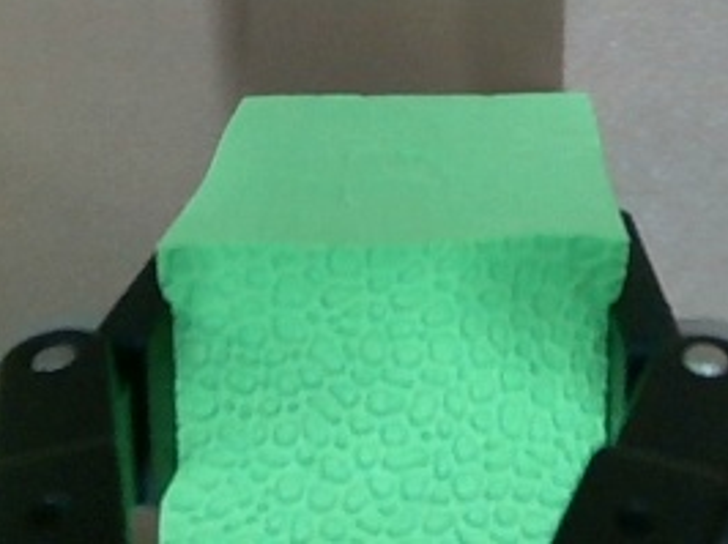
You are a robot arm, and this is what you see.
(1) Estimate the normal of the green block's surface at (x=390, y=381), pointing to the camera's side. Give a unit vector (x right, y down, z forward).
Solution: [-0.02, 0.45, -0.89]
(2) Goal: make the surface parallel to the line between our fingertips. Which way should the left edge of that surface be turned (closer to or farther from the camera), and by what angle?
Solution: turn it farther from the camera by 4 degrees
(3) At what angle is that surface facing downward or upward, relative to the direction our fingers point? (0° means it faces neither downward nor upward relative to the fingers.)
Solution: downward by 3 degrees
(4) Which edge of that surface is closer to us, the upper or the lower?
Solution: the upper edge
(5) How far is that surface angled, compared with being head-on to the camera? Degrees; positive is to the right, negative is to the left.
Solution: 0
